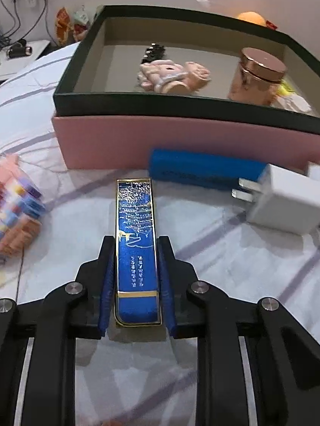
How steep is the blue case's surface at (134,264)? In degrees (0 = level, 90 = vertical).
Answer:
6°.
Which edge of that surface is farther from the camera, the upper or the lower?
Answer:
Upper.
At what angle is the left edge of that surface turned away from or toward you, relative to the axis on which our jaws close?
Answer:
Away by 5°.
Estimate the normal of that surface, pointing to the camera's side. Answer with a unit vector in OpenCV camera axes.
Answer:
x=0.03, y=-0.44, z=-0.90
